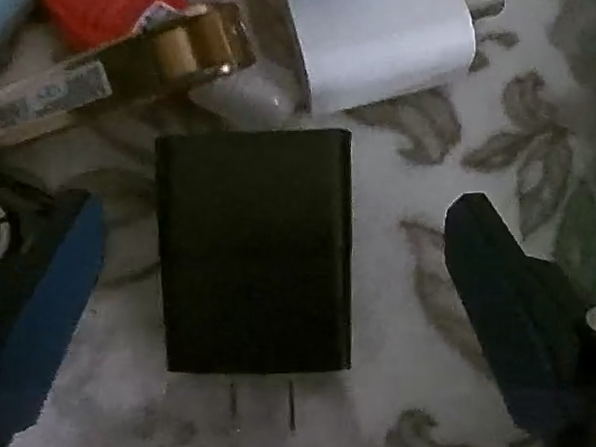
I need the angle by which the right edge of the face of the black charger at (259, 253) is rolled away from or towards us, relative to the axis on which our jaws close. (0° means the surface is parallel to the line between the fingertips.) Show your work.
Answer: Normal (right, down, forward): [0.00, -0.05, -1.00]
Line between the fingertips: [1.00, -0.01, 0.05]
Result: towards by 3 deg
